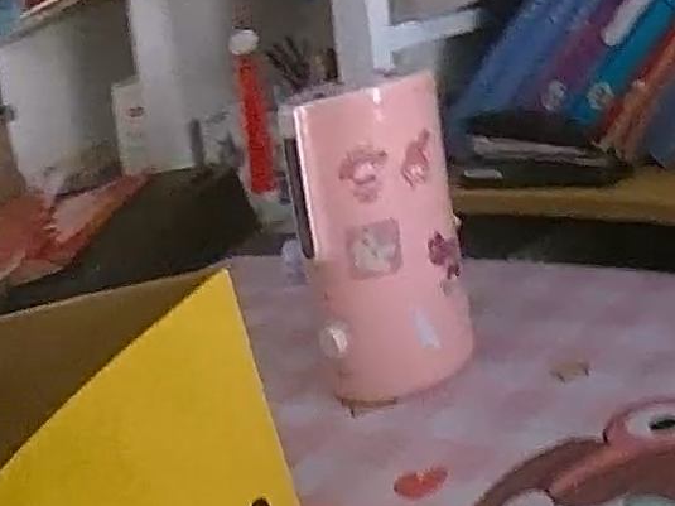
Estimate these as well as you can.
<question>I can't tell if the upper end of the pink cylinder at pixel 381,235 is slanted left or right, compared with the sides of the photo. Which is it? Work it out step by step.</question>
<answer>Ends: upper 354,78; lower 417,391
Result: left</answer>
